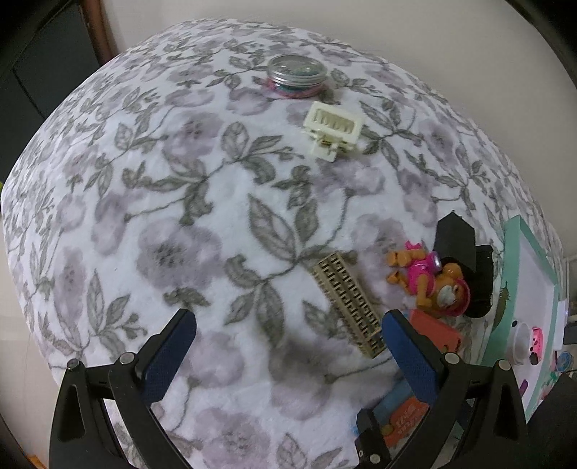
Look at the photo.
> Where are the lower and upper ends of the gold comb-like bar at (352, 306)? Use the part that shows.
(379, 354) and (323, 258)
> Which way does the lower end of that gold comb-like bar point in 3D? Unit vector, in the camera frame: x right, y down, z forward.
[0.49, 0.82, -0.30]
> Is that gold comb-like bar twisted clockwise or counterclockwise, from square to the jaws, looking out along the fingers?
counterclockwise
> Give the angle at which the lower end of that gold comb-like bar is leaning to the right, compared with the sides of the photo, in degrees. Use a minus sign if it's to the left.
30
